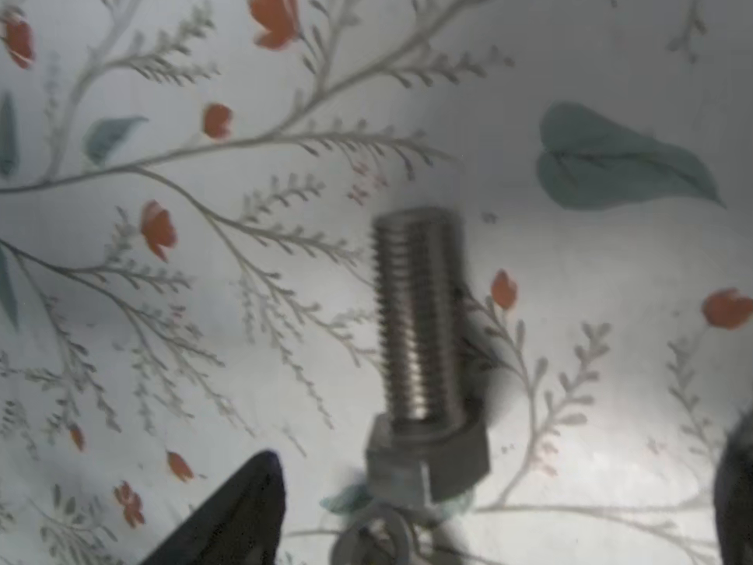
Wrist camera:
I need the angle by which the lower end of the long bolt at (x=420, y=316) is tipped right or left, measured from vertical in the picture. Right by 3 degrees.
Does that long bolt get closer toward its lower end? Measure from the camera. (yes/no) No.
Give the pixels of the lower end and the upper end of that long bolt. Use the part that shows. (x=426, y=434) and (x=414, y=208)
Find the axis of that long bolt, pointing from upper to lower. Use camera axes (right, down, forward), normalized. [0.07, 0.99, 0.14]
